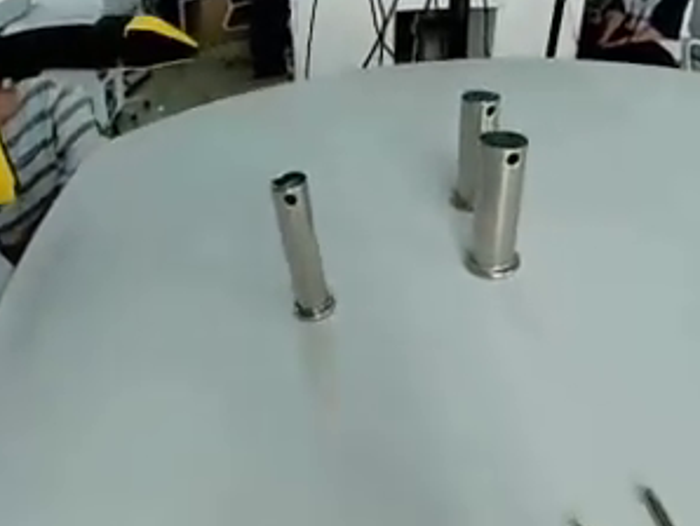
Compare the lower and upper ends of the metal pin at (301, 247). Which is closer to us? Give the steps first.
Ends: upper (287, 173); lower (317, 320)
Axis, lower to upper (right, down, forward): [-0.13, -0.79, -0.60]
Result: Upper
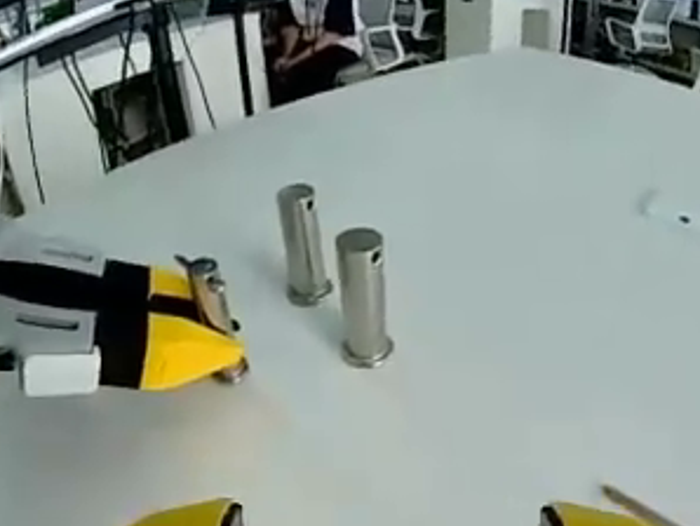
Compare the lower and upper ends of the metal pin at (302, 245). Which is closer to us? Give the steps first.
Ends: upper (294, 184); lower (311, 306)
Axis, lower to upper (right, down, forward): [-0.07, -0.83, -0.56]
Result: Upper
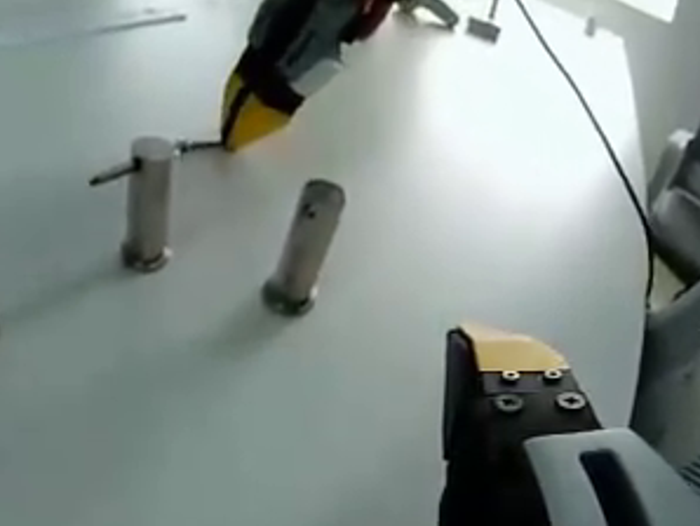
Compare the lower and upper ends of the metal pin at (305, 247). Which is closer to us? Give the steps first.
Ends: upper (327, 181); lower (281, 312)
Axis, lower to upper (right, down, forward): [0.30, -0.71, -0.64]
Result: Upper
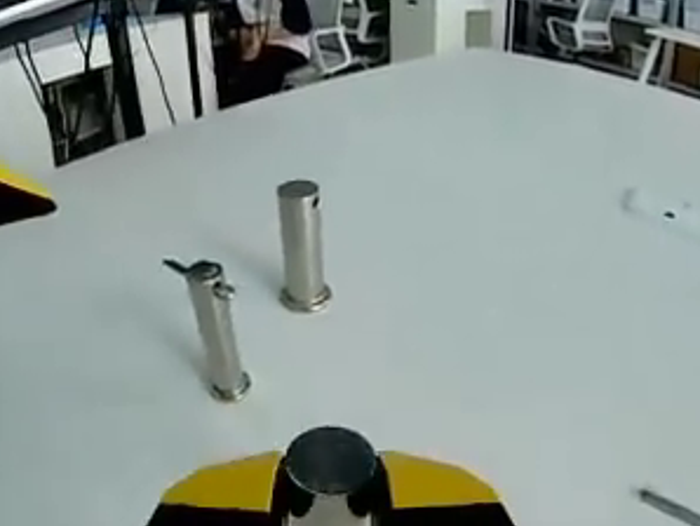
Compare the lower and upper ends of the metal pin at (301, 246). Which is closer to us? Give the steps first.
Ends: upper (296, 181); lower (306, 311)
Axis, lower to upper (right, down, forward): [-0.01, -0.83, -0.56]
Result: Upper
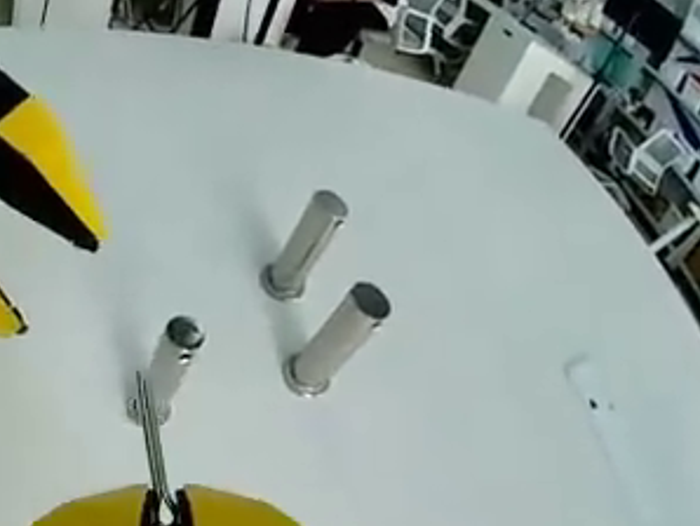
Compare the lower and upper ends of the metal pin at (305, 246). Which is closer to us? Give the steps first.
Ends: upper (336, 194); lower (272, 297)
Axis, lower to upper (right, down, forward): [0.49, -0.65, -0.59]
Result: Upper
